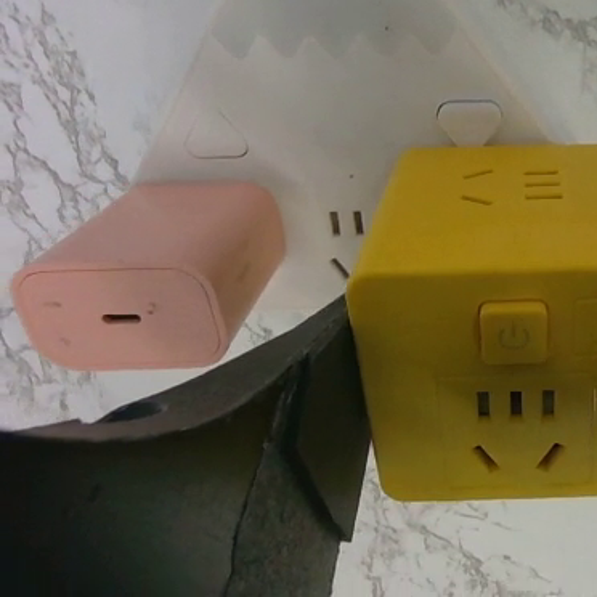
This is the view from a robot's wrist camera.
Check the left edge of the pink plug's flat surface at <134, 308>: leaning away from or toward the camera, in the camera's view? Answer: Away.
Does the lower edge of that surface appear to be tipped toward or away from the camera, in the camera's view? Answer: Away.
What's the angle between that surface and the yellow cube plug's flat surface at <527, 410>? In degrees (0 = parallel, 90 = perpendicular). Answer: 1 degree.
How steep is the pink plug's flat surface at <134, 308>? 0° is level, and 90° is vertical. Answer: 11 degrees.
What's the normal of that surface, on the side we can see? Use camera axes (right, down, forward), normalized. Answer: x=-0.28, y=0.54, z=-0.80
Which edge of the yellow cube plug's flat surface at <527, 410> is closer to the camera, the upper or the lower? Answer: Upper.
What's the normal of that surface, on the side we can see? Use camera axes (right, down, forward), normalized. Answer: x=-0.27, y=0.52, z=-0.81
